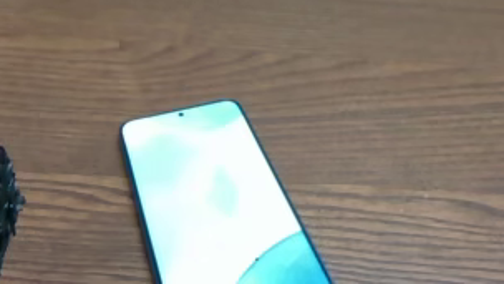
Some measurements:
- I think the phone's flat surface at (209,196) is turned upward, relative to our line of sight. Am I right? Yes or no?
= yes
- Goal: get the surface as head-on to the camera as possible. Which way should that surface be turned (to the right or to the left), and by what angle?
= turn it left by 3 degrees
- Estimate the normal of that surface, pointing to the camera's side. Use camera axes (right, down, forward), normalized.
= x=0.09, y=-0.68, z=-0.73
